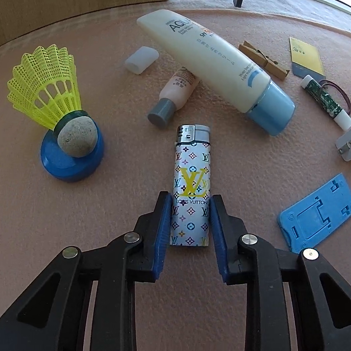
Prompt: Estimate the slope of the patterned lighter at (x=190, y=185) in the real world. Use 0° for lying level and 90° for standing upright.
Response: 0°

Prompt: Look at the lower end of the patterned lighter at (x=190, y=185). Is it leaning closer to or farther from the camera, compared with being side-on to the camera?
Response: closer

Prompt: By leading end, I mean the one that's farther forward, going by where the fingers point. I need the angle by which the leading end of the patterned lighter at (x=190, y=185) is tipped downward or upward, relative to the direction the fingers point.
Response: up by 47°

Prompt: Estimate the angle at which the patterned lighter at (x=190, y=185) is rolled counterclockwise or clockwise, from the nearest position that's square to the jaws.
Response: CW by 4°

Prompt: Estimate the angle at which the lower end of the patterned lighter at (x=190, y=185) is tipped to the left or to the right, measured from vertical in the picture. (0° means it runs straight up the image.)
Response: left by 3°

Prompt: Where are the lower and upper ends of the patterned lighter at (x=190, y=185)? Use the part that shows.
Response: (x=187, y=246) and (x=194, y=124)

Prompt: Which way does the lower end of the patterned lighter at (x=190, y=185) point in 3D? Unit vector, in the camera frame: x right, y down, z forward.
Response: x=-0.08, y=0.94, z=-0.32

